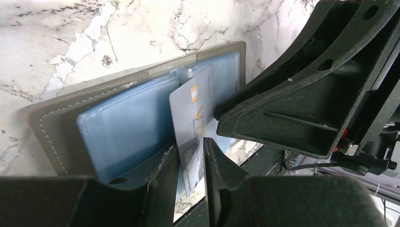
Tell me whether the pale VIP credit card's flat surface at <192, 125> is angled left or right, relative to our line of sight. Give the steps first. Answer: Normal (right, down, forward): [0.85, 0.19, -0.49]
Result: Right
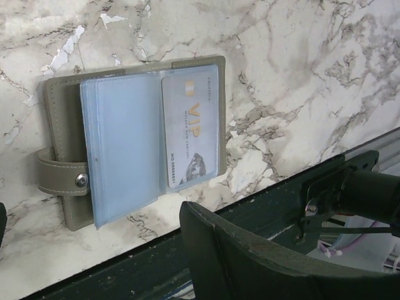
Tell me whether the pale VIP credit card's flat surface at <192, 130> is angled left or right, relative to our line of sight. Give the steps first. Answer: Normal (right, down, forward): [0.74, 0.17, -0.65]
Result: Right
